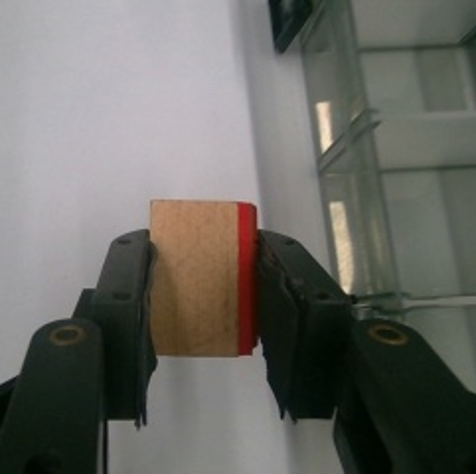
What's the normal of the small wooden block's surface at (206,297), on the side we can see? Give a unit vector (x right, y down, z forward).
x=0.17, y=-0.04, z=-0.99
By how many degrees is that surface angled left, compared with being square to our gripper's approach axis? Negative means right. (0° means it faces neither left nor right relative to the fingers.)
0
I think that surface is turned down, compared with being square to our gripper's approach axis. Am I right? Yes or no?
no
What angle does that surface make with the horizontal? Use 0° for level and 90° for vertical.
9°
